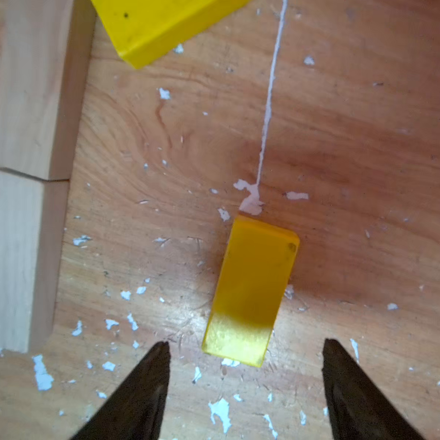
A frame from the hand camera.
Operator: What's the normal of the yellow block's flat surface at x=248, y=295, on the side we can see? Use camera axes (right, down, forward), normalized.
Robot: (-0.15, 0.18, -0.97)
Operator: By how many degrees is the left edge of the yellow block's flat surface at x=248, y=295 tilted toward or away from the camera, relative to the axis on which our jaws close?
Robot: Away by 2 degrees
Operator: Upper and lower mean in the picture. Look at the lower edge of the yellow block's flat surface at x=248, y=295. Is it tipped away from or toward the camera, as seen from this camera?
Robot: Away
